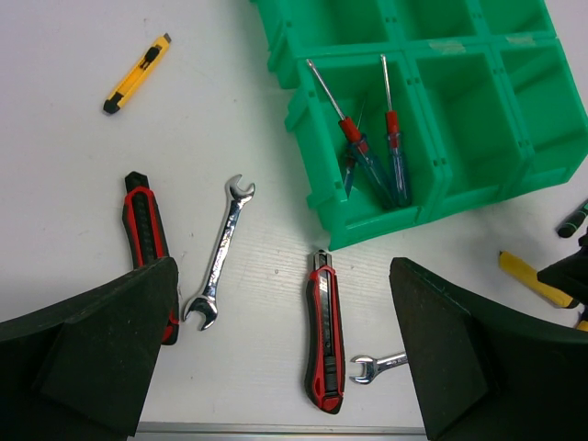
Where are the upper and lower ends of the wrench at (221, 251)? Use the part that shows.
(245, 176) and (196, 329)
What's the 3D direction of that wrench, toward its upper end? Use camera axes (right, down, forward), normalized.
(0.26, -0.93, 0.25)
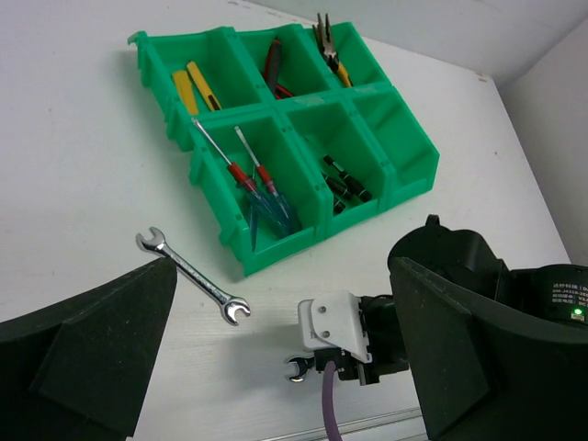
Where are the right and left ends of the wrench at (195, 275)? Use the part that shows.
(246, 319) and (141, 229)
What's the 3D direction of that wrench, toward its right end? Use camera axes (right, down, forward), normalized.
(0.75, 0.66, 0.04)
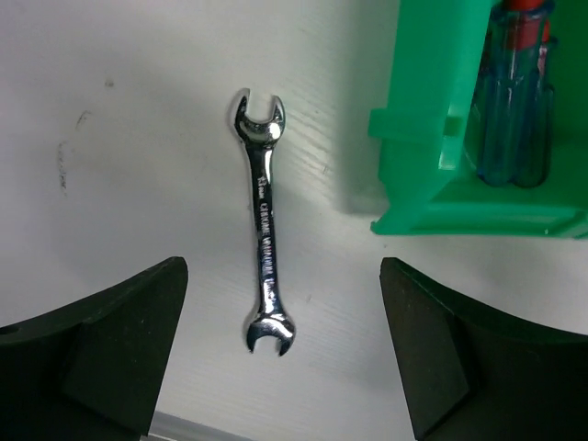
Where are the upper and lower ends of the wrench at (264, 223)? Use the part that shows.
(256, 89) and (273, 356)
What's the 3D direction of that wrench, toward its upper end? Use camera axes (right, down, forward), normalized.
(-0.04, -0.96, -0.26)
